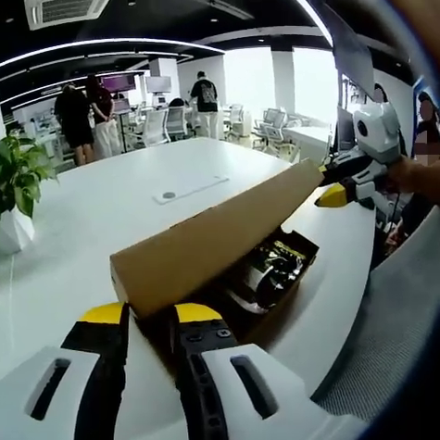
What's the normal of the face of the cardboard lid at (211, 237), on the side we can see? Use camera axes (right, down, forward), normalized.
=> x=0.38, y=-0.57, z=-0.73
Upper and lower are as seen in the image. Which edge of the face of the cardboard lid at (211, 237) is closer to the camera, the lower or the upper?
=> The lower edge
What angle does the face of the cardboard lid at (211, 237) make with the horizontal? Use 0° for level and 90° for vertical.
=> 23°
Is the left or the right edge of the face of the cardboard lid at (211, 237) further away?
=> The right edge
